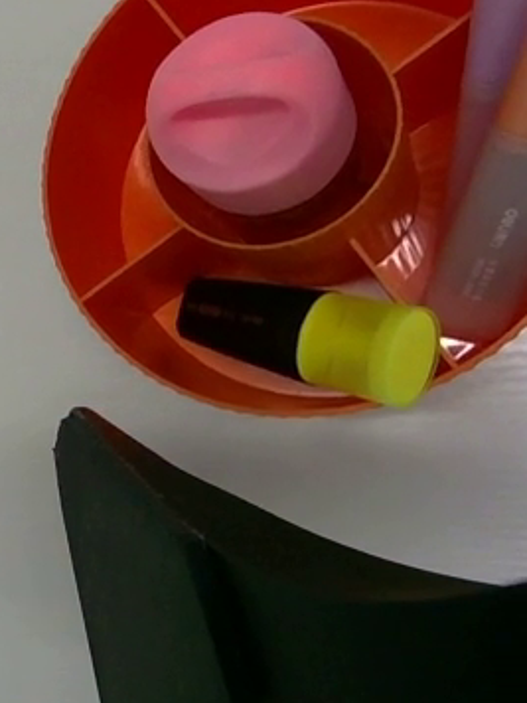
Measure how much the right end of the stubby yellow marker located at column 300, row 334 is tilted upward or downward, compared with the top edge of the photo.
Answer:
15 degrees down
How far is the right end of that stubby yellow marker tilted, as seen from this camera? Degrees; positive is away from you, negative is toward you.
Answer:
-48
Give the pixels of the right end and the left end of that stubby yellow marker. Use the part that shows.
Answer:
column 435, row 370 and column 181, row 302
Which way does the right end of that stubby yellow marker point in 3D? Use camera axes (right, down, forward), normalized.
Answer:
x=0.63, y=0.21, z=-0.75
